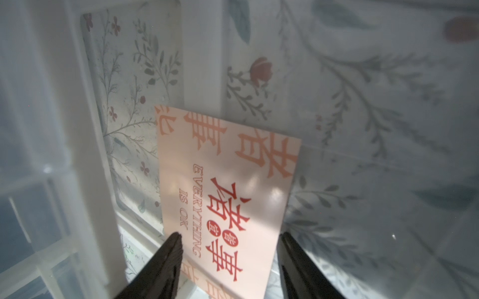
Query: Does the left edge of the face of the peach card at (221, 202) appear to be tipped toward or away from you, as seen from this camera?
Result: away
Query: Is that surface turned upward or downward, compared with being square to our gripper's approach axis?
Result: up
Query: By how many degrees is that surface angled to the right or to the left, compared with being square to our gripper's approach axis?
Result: 29 degrees left
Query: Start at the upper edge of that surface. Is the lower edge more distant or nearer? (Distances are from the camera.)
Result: more distant
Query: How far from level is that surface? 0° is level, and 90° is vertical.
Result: 2 degrees
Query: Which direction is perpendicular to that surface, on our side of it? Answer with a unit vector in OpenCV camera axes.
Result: x=-0.45, y=0.28, z=-0.85
